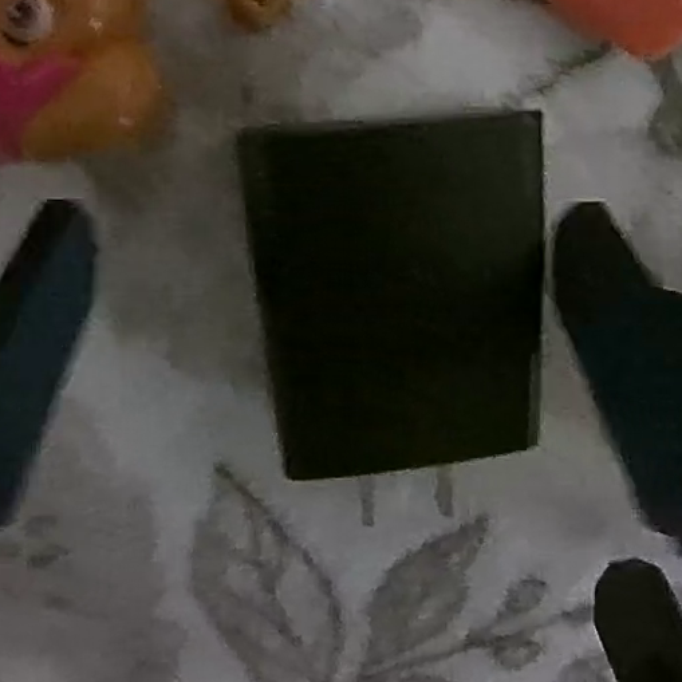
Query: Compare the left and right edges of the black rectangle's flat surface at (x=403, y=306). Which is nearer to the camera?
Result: Left
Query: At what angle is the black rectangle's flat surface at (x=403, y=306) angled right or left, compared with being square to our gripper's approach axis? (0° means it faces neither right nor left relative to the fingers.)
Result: 2 degrees right
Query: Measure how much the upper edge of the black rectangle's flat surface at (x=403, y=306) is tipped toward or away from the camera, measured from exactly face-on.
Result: 16 degrees toward
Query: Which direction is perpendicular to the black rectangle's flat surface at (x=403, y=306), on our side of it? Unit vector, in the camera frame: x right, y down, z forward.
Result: [0.08, 0.31, -0.95]
